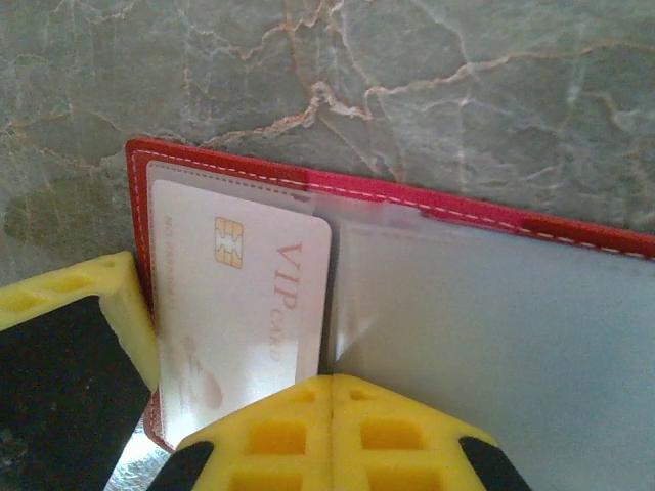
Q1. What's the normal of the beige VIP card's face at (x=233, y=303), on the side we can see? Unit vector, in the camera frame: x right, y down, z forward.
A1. (-0.48, 0.25, -0.84)

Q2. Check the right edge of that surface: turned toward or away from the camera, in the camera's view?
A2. toward

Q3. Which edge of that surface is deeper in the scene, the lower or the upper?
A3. lower

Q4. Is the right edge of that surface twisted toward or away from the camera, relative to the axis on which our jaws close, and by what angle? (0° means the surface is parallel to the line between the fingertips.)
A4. 28 degrees toward

